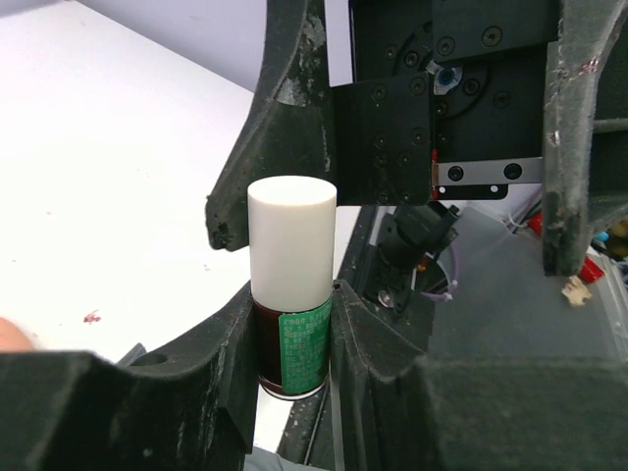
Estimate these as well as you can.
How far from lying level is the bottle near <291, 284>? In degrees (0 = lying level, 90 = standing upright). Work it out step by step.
Ends: lower <294, 399>; upper <289, 176>
Axis, upper to lower (right, down, forward): x=-0.01, y=0.91, z=0.41
Up: x=0.35, y=-0.63, z=-0.70
Result: 60°
